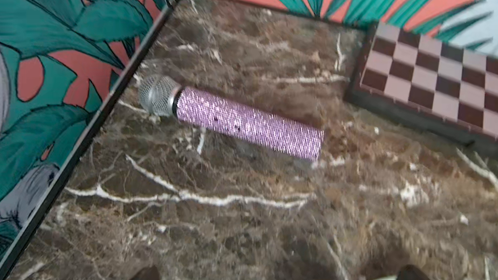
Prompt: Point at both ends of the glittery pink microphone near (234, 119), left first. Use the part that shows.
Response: (139, 87) and (321, 148)

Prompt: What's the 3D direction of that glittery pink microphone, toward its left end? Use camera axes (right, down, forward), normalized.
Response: x=-0.95, y=-0.30, z=0.12

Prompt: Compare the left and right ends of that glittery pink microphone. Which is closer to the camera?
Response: the right end

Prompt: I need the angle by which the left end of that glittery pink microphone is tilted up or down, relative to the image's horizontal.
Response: 19 degrees up

